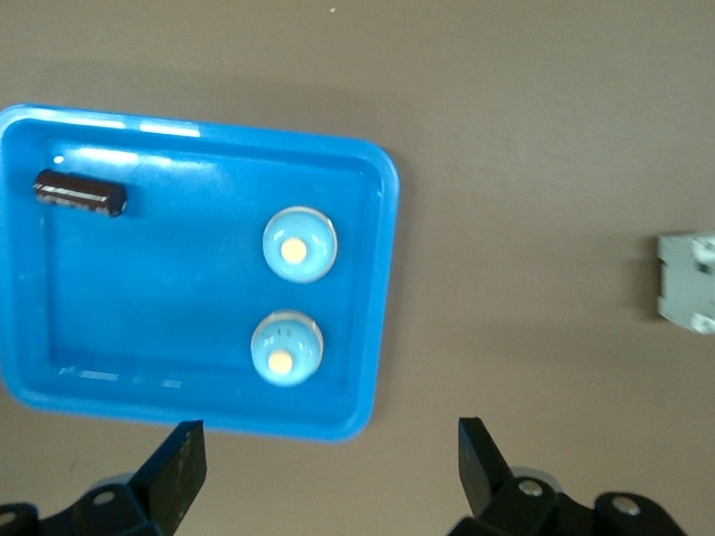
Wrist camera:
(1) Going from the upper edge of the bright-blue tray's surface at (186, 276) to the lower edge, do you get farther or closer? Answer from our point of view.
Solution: farther
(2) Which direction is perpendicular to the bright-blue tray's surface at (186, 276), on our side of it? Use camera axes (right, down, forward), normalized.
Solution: (-0.03, 0.19, -0.98)
